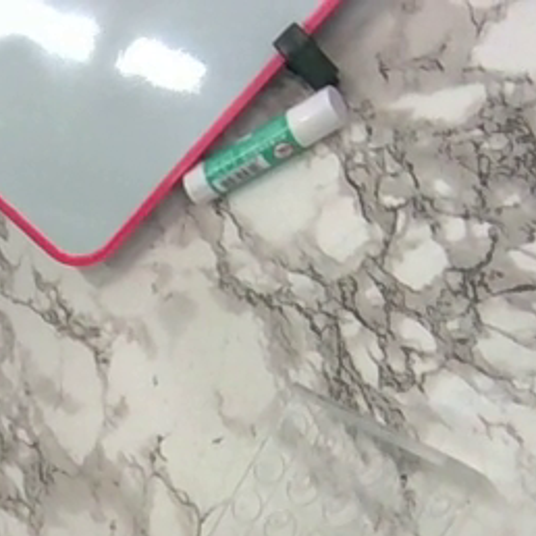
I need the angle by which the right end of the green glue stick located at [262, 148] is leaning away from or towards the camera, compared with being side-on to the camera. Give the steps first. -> Ends: right [344, 101]; left [187, 192]
Axis, left to right (right, down, forward): (0.84, -0.38, -0.38)
Result: 20° towards
